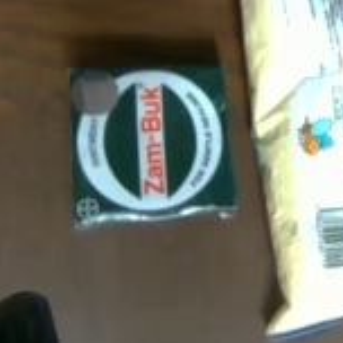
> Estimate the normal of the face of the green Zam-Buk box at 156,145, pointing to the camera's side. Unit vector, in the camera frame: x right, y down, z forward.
[0.08, -0.04, -1.00]
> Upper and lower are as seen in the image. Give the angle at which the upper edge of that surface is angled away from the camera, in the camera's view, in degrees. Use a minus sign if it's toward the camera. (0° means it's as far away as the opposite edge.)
4
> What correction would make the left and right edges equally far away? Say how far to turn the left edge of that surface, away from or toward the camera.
turn it 4° away from the camera
